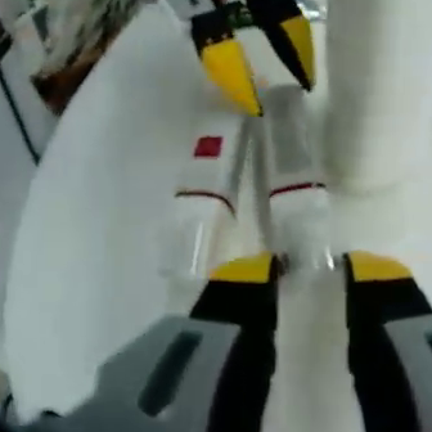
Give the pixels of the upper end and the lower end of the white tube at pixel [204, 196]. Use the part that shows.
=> [233, 112] and [182, 281]
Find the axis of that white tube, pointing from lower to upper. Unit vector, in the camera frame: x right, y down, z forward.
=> [0.24, -0.88, 0.42]
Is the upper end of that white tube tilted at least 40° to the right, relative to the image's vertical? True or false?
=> false
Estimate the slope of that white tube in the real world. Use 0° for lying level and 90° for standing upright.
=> 1°
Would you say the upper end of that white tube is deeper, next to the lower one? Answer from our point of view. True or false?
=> true
